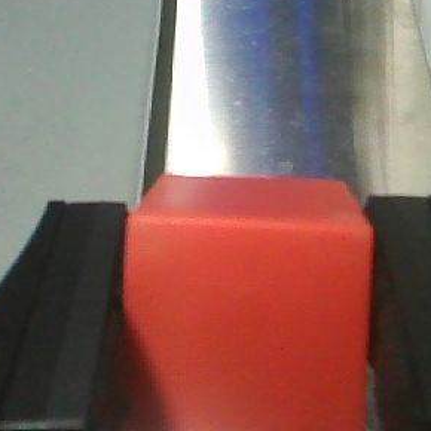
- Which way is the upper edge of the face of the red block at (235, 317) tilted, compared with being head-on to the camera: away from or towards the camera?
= towards
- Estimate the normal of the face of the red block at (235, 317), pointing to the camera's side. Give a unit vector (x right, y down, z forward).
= (-0.01, 0.28, -0.96)
